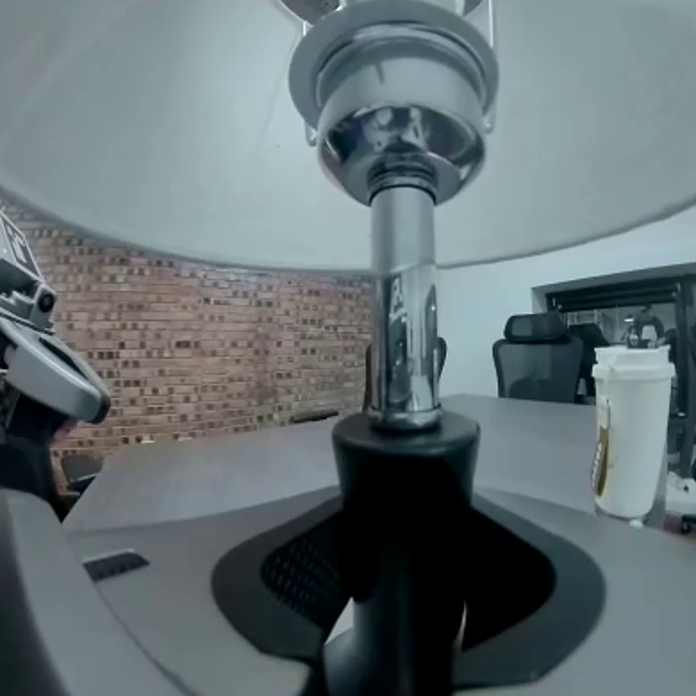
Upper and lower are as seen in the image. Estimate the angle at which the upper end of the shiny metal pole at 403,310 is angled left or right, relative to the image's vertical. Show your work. Ends: upper 400,186; lower 406,429
Result: 1° left
